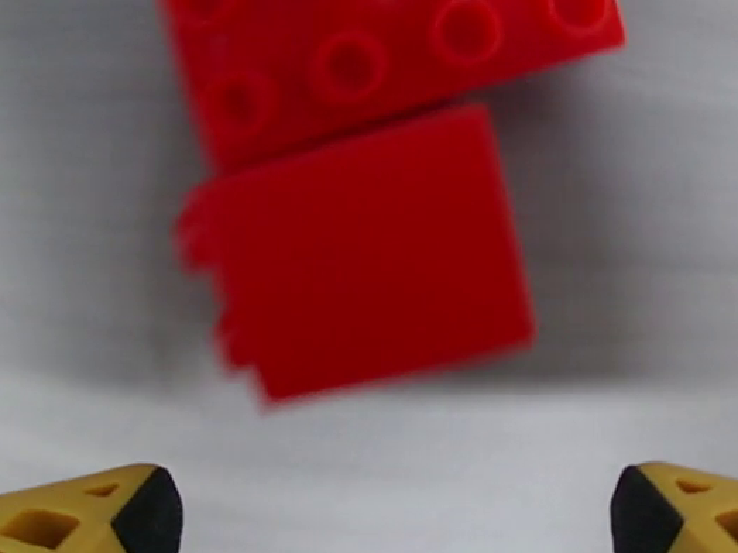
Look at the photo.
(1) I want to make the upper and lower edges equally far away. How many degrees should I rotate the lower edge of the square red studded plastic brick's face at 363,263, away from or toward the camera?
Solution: turn it 17 degrees toward the camera
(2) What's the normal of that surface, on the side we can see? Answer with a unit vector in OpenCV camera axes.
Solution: x=-0.02, y=0.31, z=-0.95
